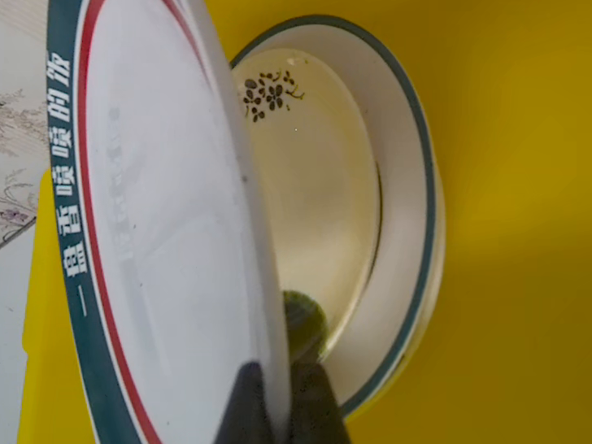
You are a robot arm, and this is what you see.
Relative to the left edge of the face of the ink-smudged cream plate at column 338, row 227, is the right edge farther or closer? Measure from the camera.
closer
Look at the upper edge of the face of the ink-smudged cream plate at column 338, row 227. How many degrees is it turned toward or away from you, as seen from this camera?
away from me by 7°
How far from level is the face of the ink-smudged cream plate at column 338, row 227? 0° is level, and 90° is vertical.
8°
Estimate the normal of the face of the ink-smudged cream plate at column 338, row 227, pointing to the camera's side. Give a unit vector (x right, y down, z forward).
[-0.71, -0.11, -0.70]
